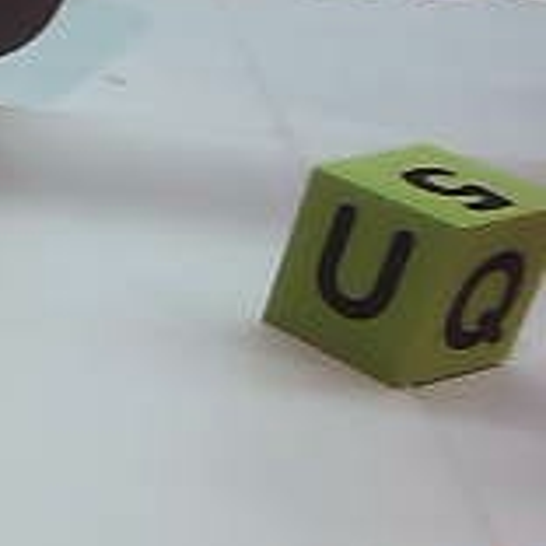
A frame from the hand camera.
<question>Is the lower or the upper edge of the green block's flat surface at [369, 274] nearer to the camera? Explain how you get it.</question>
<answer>Normal (right, down, forward): (-0.63, 0.14, -0.76)
Result: upper</answer>
